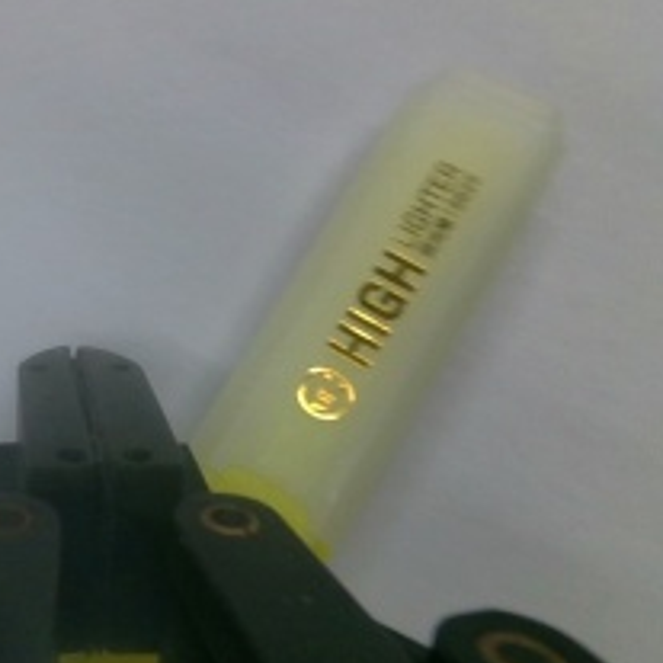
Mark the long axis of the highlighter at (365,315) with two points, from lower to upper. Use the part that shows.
(247,510) and (505,83)

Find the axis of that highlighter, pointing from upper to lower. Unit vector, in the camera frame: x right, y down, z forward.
[-0.44, 0.80, -0.41]

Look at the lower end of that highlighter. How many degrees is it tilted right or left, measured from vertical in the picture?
Left by 31°

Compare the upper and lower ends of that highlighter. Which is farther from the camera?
The upper end

